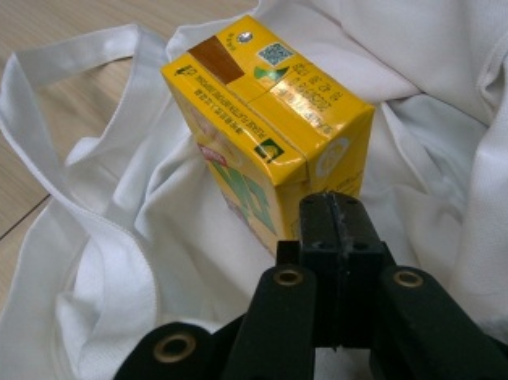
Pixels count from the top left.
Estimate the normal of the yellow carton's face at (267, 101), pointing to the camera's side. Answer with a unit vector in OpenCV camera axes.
x=-0.18, y=-0.44, z=-0.88
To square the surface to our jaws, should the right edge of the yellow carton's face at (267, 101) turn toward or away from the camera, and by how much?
turn it 5° away from the camera
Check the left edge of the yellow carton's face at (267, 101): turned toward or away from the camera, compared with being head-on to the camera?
away from the camera
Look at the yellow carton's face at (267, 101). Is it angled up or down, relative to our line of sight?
up
